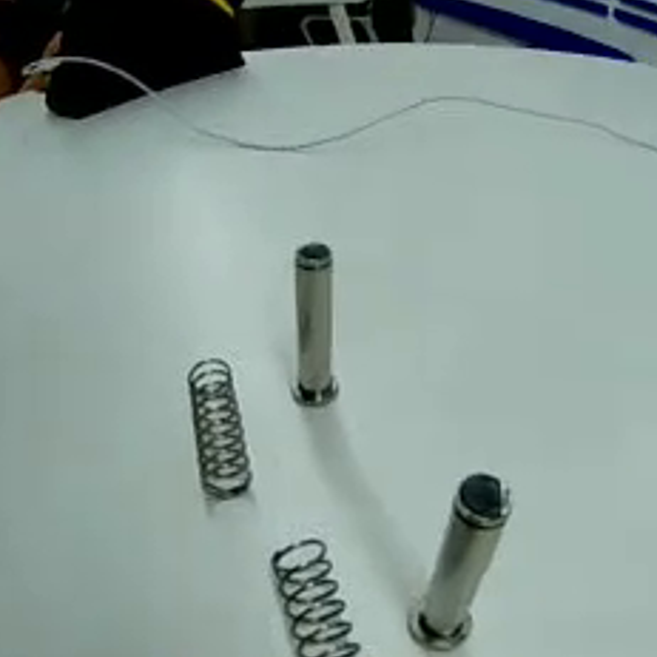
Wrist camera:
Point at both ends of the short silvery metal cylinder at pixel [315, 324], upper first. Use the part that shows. [314, 243] and [315, 405]
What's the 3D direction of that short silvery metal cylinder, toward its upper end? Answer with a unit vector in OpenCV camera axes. (0.01, -0.78, -0.62)
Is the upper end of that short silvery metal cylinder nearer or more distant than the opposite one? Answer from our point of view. nearer
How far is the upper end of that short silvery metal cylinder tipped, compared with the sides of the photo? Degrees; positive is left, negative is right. 0
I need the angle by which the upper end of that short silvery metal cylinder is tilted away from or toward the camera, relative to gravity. toward by 1 deg
